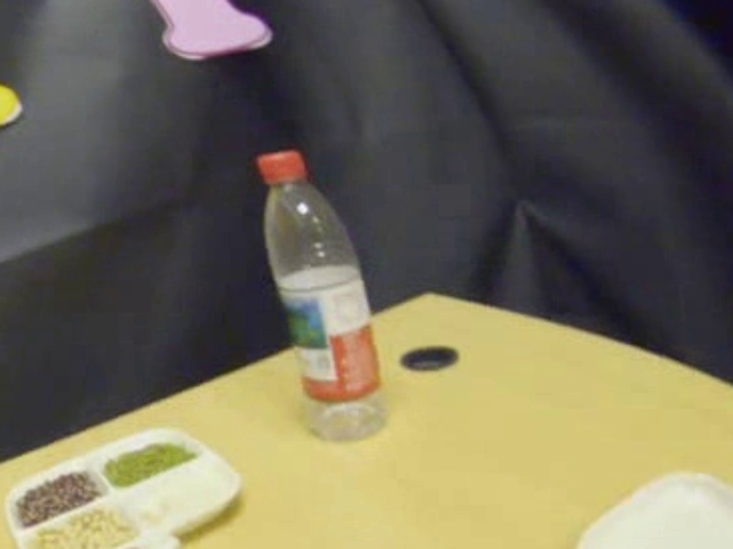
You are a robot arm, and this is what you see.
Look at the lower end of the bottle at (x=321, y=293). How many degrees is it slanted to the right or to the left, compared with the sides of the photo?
To the right by 14°

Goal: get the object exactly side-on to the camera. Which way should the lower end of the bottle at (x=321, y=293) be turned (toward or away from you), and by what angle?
Turn it toward me by 6°

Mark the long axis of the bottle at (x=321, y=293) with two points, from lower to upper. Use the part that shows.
(x=347, y=440) and (x=275, y=151)

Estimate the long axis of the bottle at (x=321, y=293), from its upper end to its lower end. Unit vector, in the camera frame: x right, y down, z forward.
x=0.18, y=0.98, z=0.07

